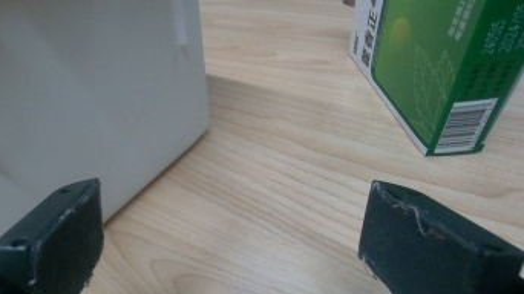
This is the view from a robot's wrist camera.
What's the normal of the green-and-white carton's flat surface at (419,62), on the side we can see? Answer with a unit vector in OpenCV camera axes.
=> [-0.99, 0.10, -0.08]
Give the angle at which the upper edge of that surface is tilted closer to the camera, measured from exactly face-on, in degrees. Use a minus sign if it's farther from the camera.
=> 5
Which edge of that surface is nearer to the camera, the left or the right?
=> The right edge.
